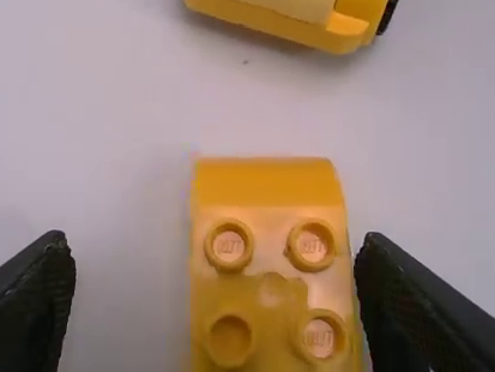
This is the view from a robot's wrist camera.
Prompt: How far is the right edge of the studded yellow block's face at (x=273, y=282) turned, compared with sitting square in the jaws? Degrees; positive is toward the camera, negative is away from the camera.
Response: 4

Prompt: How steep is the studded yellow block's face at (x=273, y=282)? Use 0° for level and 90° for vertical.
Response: 3 deg.

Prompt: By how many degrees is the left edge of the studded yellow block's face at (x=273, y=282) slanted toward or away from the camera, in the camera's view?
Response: 3 deg toward.

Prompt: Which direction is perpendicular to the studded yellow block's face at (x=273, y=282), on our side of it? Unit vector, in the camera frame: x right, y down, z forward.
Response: (0.00, -0.26, -0.97)

